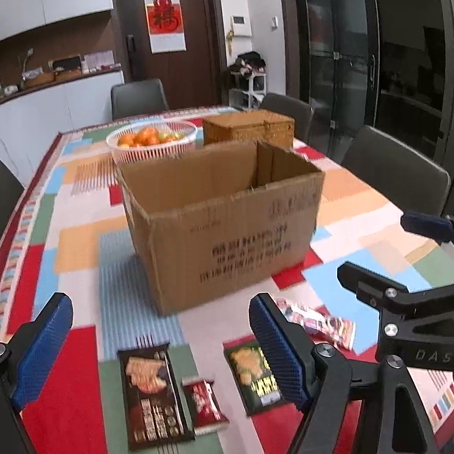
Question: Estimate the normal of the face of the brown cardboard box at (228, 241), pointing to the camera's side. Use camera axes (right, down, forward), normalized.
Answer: (0.47, 0.54, -0.69)

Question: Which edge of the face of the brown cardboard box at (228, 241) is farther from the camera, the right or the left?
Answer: the right edge

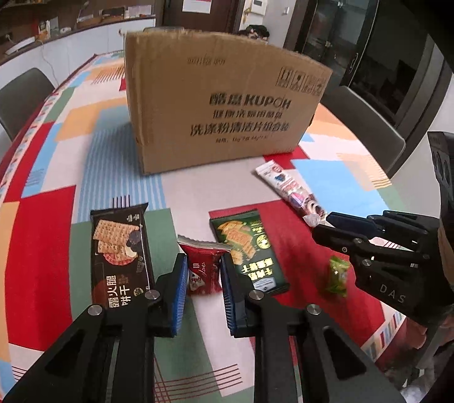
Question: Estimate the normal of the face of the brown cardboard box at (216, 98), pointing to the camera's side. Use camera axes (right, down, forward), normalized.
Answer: (0.41, 0.78, -0.46)

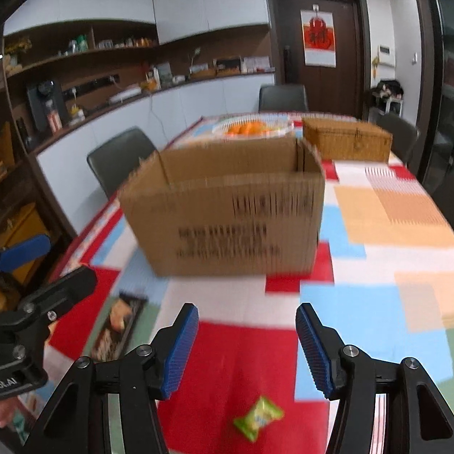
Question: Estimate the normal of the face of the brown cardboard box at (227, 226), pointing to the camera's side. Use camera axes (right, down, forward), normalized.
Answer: (-0.11, 0.65, -0.75)

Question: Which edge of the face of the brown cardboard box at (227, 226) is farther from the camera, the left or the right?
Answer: the left edge

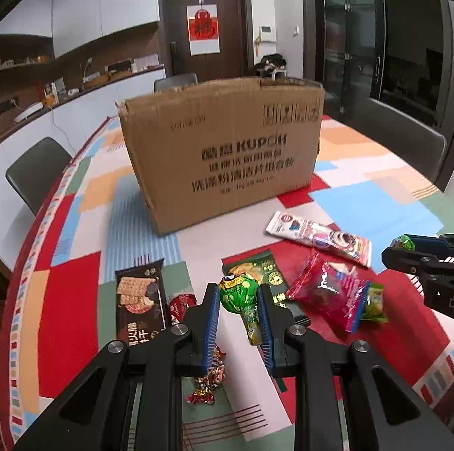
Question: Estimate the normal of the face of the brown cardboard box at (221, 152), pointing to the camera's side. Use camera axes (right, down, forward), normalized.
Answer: (0.40, 0.62, -0.68)

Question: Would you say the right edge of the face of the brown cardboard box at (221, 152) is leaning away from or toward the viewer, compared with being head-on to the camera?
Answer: away from the viewer

